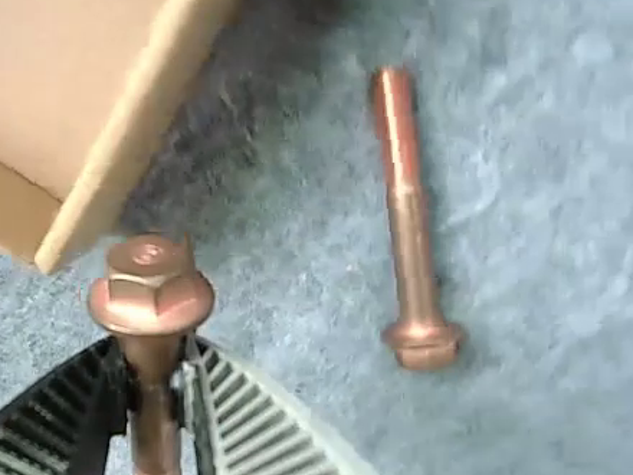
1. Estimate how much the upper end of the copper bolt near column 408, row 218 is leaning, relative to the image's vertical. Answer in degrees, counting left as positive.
7
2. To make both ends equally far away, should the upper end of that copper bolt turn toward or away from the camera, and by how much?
Turn it away from the camera by 7°.
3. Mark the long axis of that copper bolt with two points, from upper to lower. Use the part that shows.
column 389, row 66 and column 427, row 369
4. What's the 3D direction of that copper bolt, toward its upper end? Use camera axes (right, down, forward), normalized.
[-0.14, -0.98, -0.12]
